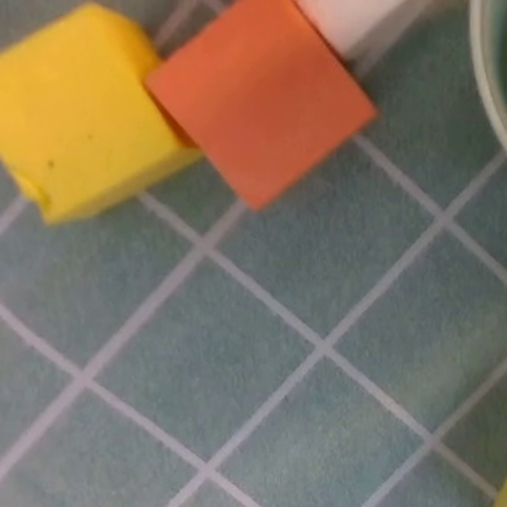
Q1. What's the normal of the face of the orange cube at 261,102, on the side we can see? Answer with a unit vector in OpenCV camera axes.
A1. (-0.17, 0.09, -0.98)

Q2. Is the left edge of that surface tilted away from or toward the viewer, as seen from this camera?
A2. away

